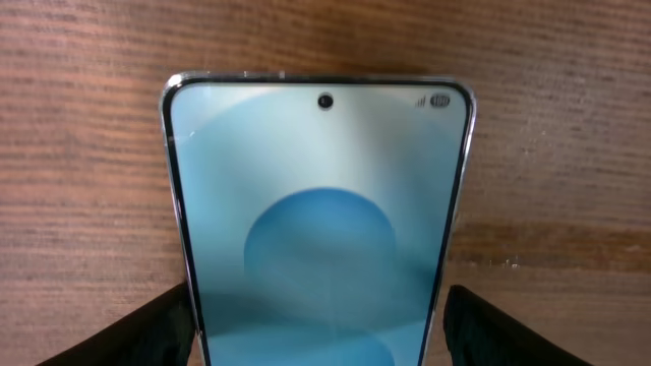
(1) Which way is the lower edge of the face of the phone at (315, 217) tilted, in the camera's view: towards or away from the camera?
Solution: away
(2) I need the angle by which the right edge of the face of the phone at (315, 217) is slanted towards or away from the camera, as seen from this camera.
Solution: 4 degrees away
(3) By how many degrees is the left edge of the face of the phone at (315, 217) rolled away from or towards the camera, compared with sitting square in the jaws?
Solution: 5 degrees towards
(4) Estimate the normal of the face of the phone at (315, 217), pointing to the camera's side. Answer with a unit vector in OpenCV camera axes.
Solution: (0.08, 0.36, -0.93)
